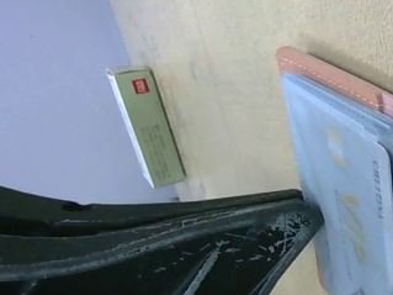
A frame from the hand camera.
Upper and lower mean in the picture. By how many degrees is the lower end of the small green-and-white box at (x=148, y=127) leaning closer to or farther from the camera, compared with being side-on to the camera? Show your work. Ends: lower (x=169, y=183); upper (x=125, y=67)
Axis, upper to lower (right, down, forward): x=0.26, y=0.93, z=0.26
Result: 12° farther.
